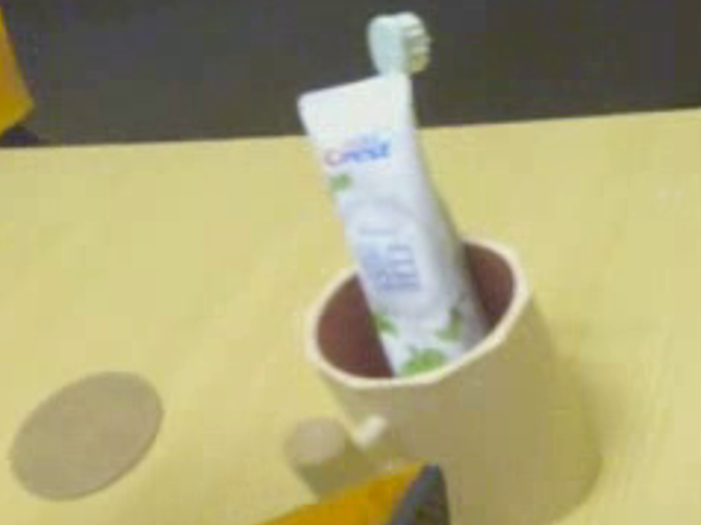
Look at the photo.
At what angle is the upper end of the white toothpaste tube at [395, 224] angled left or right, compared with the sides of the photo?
18 deg left
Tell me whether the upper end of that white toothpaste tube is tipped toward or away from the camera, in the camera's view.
Toward the camera
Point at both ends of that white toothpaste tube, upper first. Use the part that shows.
[350, 79] and [445, 367]
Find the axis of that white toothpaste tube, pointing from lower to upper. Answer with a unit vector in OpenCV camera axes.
[-0.28, -0.92, -0.27]
